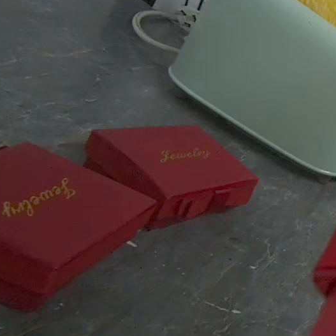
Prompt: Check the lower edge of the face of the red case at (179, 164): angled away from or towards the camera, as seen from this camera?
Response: towards

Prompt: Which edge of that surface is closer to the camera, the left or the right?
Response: left

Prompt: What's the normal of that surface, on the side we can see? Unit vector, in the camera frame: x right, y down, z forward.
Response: [0.32, -0.78, -0.53]

